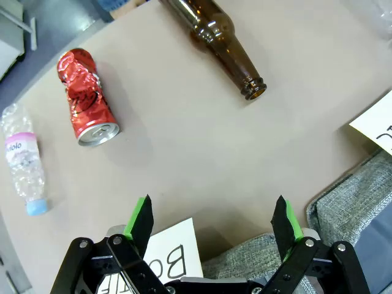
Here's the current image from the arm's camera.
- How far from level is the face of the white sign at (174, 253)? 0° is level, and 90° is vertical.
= 52°
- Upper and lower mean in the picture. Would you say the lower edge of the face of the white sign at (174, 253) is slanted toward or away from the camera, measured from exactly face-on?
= toward the camera
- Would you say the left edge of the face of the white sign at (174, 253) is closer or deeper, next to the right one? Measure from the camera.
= deeper
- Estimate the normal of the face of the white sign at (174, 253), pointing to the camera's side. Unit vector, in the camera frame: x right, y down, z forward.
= (-0.48, -0.74, -0.46)
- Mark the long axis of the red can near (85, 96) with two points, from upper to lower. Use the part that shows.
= (73, 48) and (101, 144)
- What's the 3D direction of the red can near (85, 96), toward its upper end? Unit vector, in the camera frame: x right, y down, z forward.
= (-0.44, -0.88, 0.19)
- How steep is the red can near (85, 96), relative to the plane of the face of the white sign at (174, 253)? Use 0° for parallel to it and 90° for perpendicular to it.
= 51°
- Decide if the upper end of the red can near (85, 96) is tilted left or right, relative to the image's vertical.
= left
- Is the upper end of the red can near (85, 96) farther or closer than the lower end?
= farther
